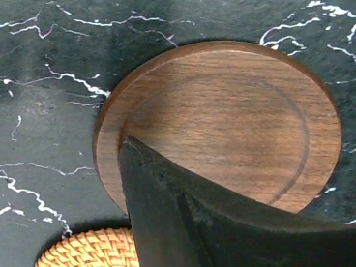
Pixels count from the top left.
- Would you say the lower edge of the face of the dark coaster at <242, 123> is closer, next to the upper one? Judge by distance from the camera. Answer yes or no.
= no
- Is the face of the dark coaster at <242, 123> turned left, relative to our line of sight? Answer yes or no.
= no
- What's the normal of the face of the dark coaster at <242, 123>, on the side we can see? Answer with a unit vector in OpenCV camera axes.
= x=0.12, y=0.52, z=-0.84
